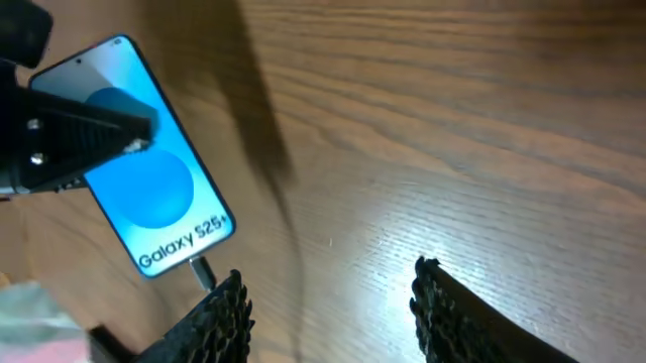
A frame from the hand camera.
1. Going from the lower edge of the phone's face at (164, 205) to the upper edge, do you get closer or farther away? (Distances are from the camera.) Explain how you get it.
Normal (right, down, forward): [0.06, 0.12, -0.99]
Result: closer
